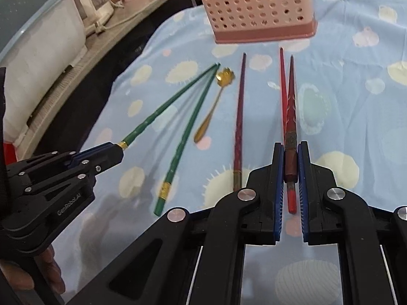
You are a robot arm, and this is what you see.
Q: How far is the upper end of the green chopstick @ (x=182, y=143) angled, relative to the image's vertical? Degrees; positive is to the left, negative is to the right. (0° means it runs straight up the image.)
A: -22
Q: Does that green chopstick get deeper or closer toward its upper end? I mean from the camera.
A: Deeper
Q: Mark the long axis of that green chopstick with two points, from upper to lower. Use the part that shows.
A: (x=214, y=72) and (x=156, y=215)
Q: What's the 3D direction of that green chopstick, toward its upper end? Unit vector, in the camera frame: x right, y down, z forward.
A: x=0.32, y=-0.86, z=0.39
